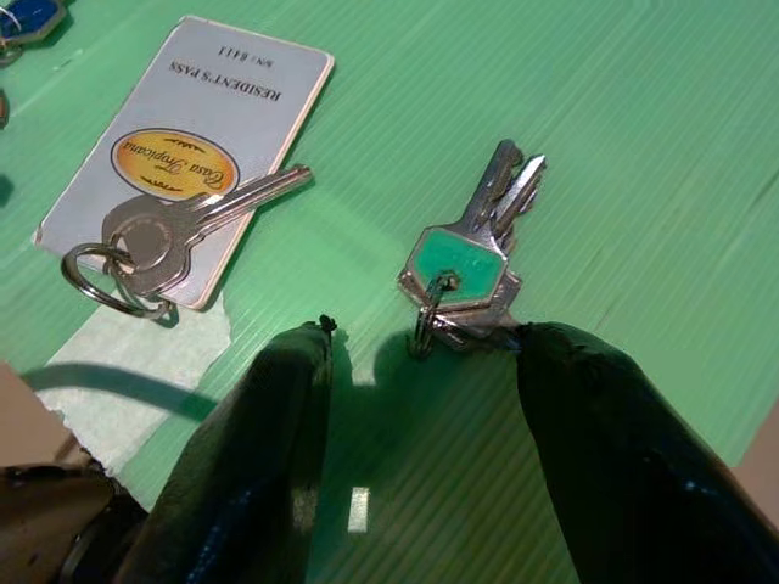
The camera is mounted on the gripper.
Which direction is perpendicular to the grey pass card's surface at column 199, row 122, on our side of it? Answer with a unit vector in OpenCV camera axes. [-0.05, -0.33, -0.94]
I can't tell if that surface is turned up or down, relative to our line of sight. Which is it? Up
